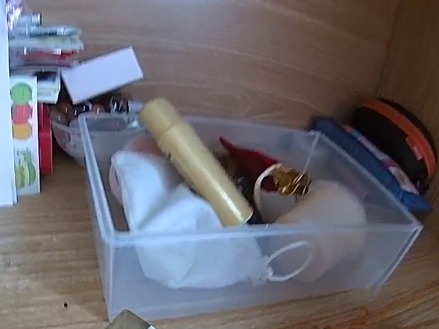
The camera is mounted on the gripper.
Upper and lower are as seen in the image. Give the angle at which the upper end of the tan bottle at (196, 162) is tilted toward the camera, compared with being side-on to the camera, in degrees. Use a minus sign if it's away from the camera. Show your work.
Ends: upper (146, 103); lower (242, 225)
Axis, lower to upper (right, down, forward): (-0.60, -0.80, 0.05)
Result: -6

